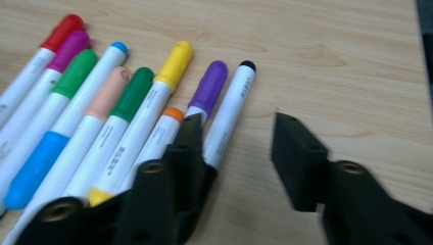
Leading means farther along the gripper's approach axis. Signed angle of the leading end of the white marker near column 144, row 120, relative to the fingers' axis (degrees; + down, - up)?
-44
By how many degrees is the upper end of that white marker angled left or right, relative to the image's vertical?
Right by 29°
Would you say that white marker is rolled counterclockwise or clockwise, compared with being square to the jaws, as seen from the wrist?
Clockwise
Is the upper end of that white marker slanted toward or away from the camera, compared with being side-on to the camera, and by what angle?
Away from the camera by 23°
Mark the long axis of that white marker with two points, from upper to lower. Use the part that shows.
column 187, row 42 and column 96, row 206
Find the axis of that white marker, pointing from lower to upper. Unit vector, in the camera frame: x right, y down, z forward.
[0.32, -0.84, 0.44]
